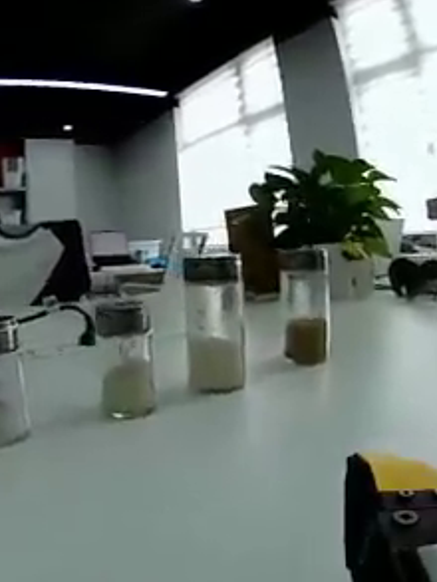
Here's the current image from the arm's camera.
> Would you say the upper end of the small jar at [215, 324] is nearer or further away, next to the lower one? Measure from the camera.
Nearer
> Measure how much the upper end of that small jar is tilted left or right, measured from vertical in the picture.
Left by 1°
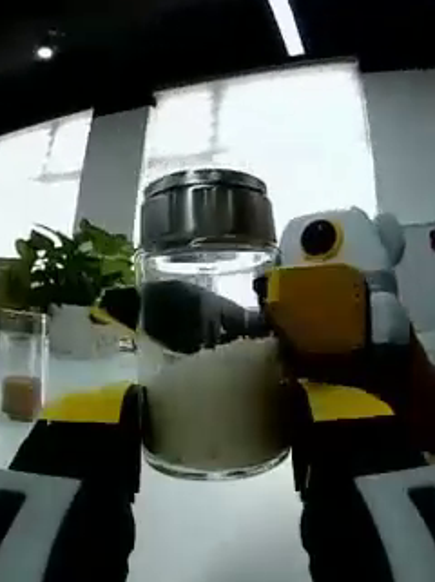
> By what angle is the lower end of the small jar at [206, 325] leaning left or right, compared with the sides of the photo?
Right by 3°
